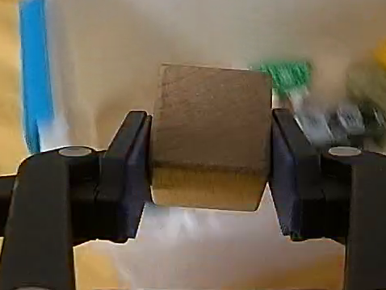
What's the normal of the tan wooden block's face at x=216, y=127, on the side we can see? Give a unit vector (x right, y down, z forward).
x=-0.07, y=-0.37, z=-0.93
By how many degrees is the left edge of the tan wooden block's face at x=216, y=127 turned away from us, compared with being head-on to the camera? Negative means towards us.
2
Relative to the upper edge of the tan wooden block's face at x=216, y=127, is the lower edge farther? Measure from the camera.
nope
